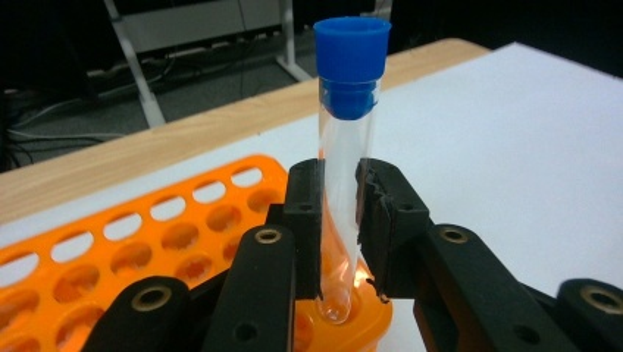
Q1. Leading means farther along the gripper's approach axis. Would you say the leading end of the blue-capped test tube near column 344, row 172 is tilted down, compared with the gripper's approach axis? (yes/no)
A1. Yes

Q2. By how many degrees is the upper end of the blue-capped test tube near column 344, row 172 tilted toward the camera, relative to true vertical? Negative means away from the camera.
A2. -8

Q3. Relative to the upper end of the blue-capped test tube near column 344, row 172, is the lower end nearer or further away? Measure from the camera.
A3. Further away

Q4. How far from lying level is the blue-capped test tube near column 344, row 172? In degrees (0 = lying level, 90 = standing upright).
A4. 81°

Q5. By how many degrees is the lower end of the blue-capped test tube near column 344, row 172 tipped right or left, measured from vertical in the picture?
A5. Left by 4°

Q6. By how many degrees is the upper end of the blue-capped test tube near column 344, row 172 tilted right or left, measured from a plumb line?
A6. Left by 1°

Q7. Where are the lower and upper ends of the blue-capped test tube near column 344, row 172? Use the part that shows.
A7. column 334, row 323 and column 353, row 17

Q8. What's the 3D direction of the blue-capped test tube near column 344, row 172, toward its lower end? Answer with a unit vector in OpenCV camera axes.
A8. (0.01, 0.82, 0.57)

